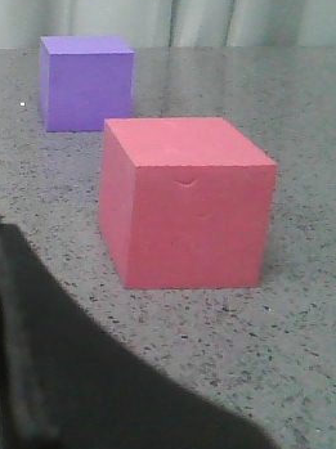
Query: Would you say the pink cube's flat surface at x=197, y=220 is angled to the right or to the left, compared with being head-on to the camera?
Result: right
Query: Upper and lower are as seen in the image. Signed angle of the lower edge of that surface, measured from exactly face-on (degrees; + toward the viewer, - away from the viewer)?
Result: -29
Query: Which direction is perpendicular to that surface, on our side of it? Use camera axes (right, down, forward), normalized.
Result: (0.26, 0.47, -0.84)
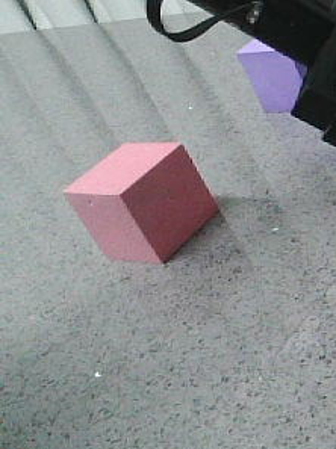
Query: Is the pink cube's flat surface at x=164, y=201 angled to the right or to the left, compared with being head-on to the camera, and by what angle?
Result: 38 degrees right
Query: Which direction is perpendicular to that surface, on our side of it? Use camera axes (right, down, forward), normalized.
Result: (0.62, 0.10, -0.78)
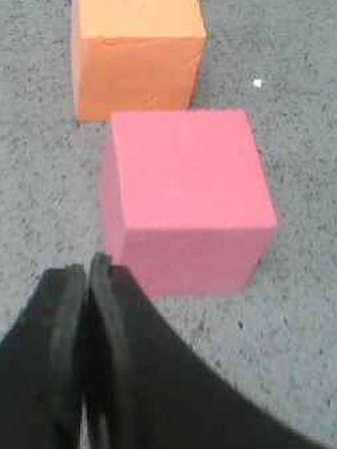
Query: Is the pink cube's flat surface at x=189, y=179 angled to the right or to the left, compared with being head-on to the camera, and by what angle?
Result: 12 degrees right
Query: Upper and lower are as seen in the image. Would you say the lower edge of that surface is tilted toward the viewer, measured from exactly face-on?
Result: yep
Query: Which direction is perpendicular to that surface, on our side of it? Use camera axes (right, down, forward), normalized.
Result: (0.15, -0.52, -0.84)
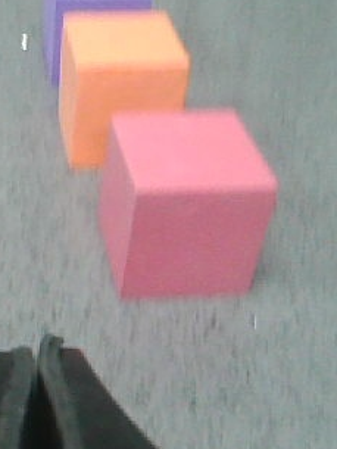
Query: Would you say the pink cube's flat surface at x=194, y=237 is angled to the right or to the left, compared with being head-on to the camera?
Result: right
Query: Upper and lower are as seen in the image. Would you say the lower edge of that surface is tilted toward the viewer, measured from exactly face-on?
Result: nope
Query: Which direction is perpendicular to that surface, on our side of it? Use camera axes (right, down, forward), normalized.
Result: (0.20, 0.60, -0.77)
